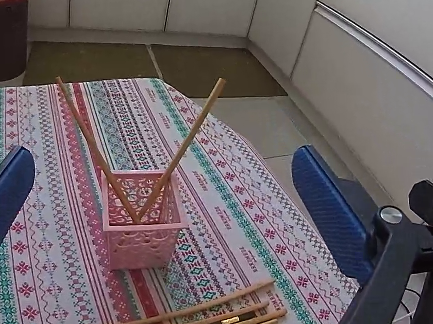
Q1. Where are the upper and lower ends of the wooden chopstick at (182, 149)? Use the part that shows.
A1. (223, 79) and (139, 217)

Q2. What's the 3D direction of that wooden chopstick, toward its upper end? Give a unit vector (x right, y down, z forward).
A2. x=0.51, y=-0.86, z=-0.10

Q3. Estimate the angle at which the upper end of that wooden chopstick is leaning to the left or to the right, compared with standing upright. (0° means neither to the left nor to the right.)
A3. right by 20°

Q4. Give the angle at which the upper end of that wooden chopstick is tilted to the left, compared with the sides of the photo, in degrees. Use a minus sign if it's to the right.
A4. -31

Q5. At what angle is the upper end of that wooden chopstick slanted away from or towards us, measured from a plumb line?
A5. away by 35°

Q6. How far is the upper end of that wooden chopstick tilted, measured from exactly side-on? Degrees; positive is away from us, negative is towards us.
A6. -8

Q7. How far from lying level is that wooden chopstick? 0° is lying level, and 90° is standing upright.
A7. 52°

